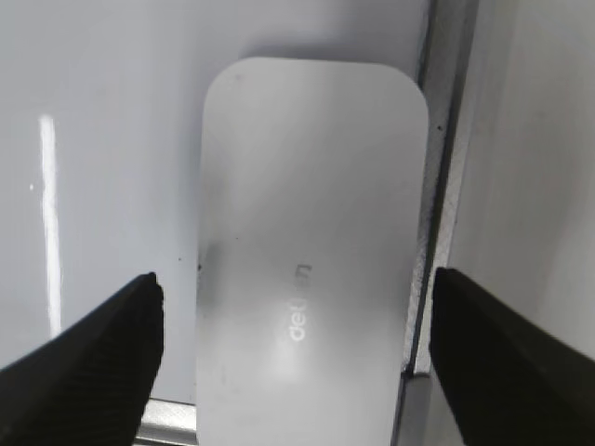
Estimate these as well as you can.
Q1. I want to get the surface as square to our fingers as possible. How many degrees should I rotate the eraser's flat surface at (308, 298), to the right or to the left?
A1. turn it right by 3°

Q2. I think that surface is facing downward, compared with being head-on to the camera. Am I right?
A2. yep

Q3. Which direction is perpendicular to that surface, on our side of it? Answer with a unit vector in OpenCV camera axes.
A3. x=-0.02, y=0.20, z=-0.98

